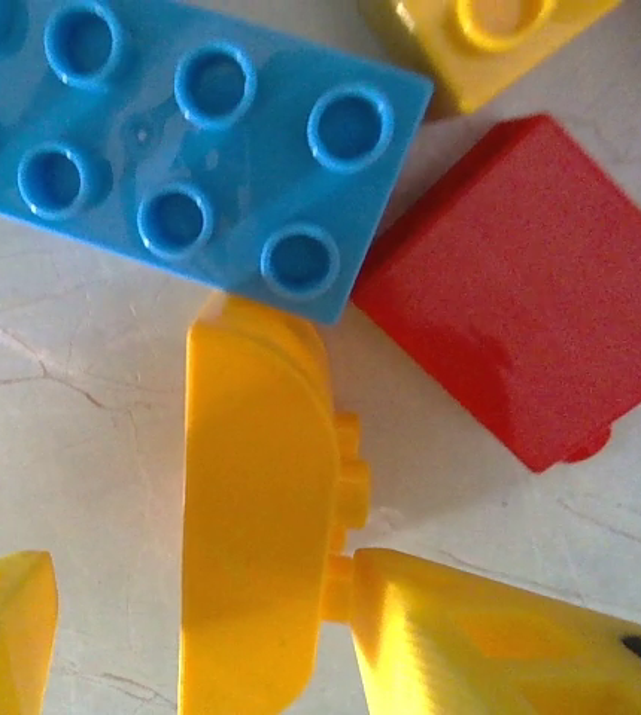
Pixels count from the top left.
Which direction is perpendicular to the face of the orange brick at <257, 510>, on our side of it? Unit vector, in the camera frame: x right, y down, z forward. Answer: (0.09, 0.32, -0.94)
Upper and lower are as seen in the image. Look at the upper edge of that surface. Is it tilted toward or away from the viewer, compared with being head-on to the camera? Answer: Toward
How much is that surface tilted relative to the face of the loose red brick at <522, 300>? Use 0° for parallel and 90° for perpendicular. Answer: 2 degrees
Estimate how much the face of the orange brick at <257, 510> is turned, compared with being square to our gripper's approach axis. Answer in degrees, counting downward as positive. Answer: -7
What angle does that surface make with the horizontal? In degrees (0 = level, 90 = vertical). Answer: 3 degrees
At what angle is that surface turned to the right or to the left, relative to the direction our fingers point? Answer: 7 degrees left
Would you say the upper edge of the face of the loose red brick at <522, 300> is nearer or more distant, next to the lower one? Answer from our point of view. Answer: Nearer
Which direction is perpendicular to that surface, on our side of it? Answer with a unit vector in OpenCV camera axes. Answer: (0.06, 0.31, -0.95)
